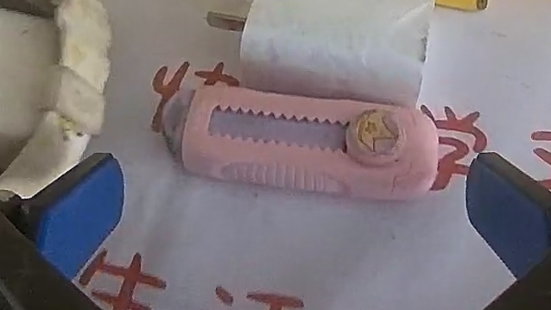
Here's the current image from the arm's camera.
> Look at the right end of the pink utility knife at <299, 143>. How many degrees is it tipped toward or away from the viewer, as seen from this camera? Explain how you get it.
Ends: right <437, 159>; left <162, 123>
Axis, left to right (right, down, forward): x=0.98, y=0.14, z=-0.16
Result: Toward by 8°
